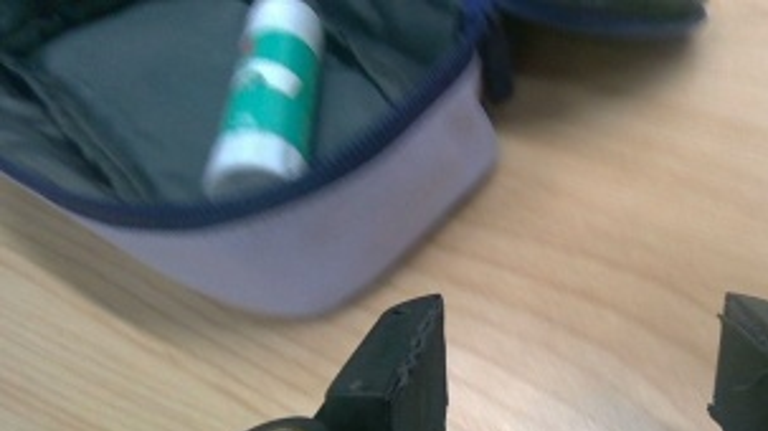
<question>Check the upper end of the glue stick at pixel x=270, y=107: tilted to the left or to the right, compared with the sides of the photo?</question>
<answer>to the right</answer>
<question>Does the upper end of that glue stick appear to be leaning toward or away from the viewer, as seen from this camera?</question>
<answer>away from the viewer</answer>
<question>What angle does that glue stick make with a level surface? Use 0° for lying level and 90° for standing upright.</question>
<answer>1°</answer>
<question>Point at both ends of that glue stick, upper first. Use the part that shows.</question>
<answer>x=301, y=1 and x=241, y=207</answer>
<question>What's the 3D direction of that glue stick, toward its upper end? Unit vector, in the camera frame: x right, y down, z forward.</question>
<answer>[0.06, -0.70, 0.71]</answer>
